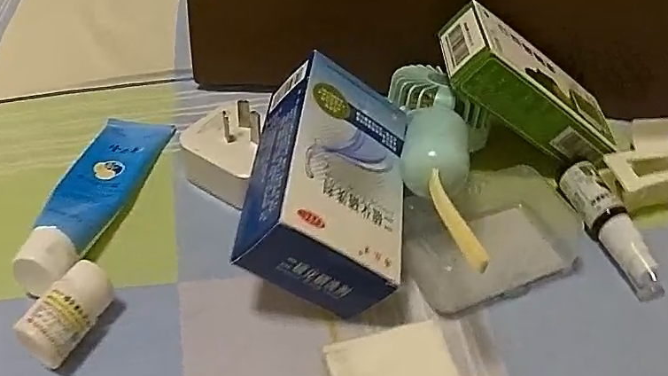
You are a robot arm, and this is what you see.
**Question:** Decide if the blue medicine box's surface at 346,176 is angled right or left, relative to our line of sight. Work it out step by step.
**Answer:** Normal (right, down, forward): (0.61, -0.51, -0.61)
Result: Right.

